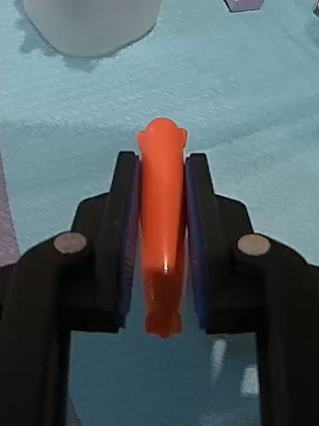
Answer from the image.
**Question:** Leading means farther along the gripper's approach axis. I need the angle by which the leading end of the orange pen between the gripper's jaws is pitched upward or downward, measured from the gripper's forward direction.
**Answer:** Up by 35 degrees

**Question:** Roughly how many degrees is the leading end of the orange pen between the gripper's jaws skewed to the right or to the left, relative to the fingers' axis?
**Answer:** Left by 1 degree

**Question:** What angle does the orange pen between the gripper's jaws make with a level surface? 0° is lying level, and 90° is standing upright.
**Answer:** 0 degrees

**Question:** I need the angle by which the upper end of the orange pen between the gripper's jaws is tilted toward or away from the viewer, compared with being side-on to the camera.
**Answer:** Away by 17 degrees

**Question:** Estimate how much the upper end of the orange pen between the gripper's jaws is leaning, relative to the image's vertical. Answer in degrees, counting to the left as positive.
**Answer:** 1

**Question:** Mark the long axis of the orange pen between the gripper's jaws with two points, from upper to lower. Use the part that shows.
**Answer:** (x=161, y=118) and (x=163, y=337)

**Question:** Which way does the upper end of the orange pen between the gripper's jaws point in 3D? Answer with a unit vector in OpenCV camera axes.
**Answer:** [-0.01, -0.95, 0.31]

